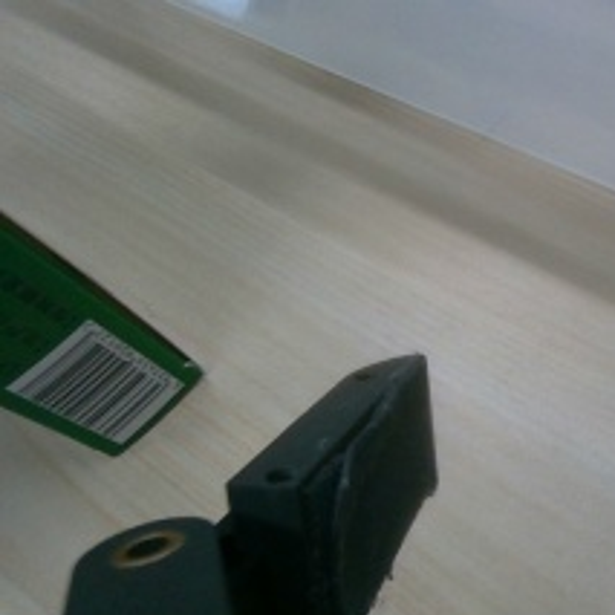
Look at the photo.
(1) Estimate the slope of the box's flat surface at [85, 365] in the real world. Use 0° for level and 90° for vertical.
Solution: 89°
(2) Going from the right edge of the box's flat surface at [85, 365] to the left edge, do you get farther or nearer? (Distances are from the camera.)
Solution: nearer
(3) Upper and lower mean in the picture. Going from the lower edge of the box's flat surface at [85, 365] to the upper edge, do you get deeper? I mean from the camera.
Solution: no
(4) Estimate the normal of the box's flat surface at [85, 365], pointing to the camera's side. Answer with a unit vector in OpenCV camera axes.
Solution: (0.63, 0.41, -0.66)
